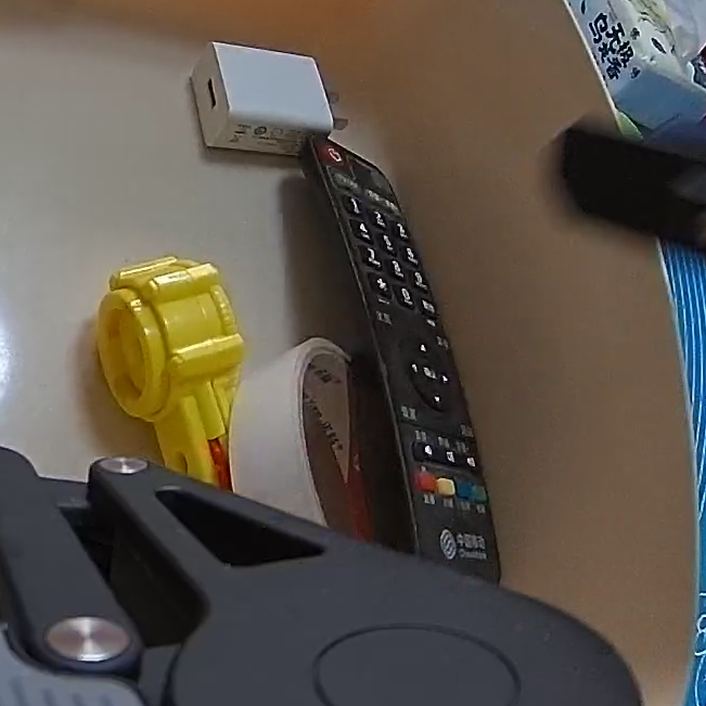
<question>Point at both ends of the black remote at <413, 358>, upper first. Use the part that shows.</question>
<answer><336, 129> and <461, 594></answer>
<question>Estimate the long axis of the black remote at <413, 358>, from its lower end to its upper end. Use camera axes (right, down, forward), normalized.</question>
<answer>[-0.24, -0.85, 0.46]</answer>
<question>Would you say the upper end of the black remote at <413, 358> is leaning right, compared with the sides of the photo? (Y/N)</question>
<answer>N</answer>
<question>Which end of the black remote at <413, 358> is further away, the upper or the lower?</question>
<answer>upper</answer>
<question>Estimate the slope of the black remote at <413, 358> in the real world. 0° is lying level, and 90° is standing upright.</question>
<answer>11°</answer>
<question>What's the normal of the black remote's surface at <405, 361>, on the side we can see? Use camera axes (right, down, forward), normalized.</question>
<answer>[0.67, -0.49, -0.55]</answer>
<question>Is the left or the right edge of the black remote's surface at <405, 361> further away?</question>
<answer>right</answer>
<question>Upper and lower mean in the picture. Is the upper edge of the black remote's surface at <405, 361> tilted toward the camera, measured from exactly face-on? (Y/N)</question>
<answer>N</answer>
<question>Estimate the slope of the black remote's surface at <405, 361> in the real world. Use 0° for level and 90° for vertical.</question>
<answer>16°</answer>
